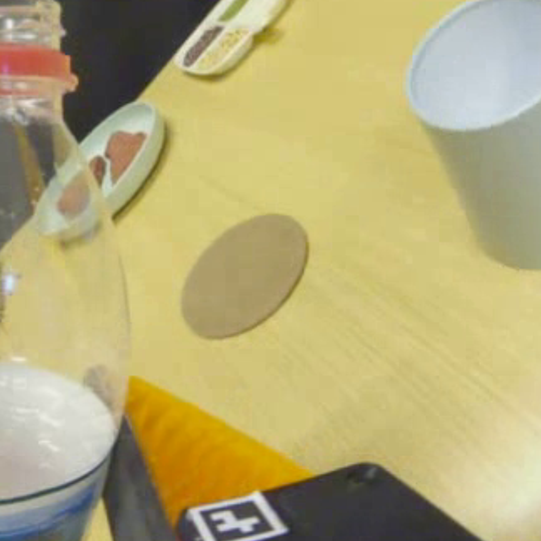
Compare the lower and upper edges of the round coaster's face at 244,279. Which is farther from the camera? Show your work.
Normal (right, down, forward): (-0.53, -0.54, -0.66)
Result: Upper
